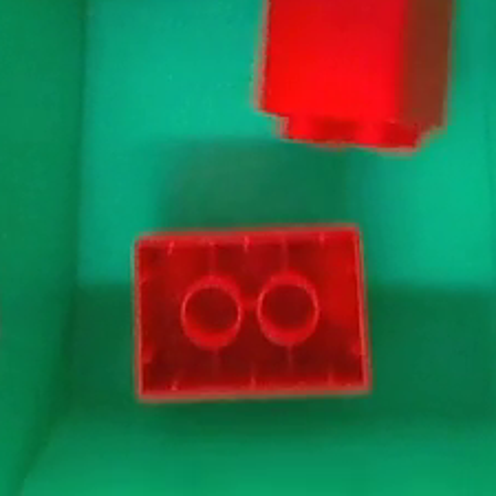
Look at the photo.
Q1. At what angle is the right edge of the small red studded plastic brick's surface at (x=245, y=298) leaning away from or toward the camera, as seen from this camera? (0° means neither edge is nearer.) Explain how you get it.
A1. Normal (right, down, forward): (-0.06, 0.12, -0.99)
Result: 4 degrees toward.

